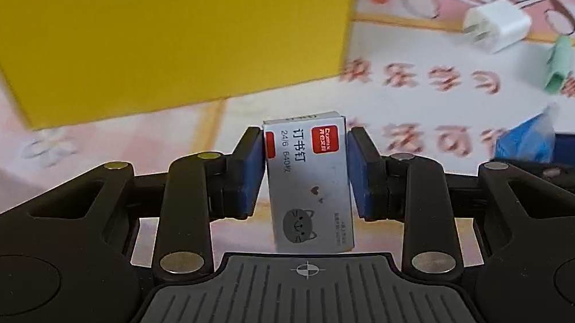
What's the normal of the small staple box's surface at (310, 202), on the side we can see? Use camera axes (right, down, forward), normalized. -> [0.02, 0.36, -0.93]
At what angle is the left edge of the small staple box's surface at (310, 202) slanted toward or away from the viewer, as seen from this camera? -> 4° toward the viewer
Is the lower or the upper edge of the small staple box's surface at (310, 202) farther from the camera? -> the lower edge
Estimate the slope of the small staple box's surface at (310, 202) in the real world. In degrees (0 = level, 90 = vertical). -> 55°
